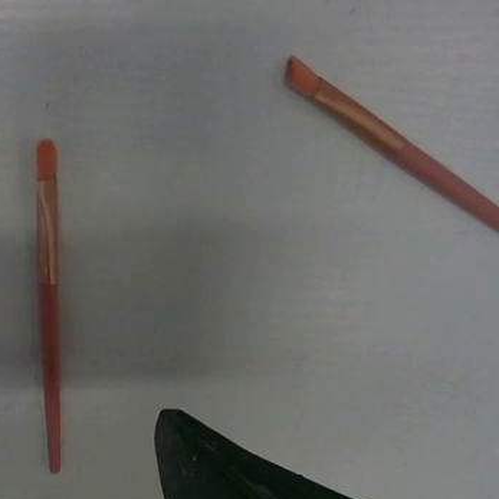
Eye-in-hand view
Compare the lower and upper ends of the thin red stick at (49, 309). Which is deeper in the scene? lower
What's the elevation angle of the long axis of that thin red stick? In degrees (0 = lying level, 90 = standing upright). 0°
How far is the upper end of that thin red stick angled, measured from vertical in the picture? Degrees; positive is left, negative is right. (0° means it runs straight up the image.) 2
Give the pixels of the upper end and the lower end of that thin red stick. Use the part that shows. (44, 140) and (54, 472)
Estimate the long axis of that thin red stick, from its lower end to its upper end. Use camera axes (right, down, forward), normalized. (0.08, -0.97, -0.24)
